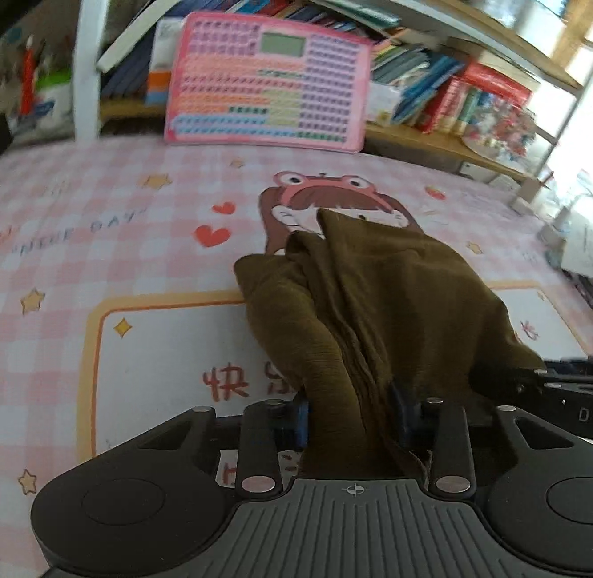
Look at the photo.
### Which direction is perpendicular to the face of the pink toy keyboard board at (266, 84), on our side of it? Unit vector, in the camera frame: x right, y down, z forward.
(0.32, 0.34, -0.88)

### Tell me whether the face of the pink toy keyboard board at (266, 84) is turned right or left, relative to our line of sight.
Right.

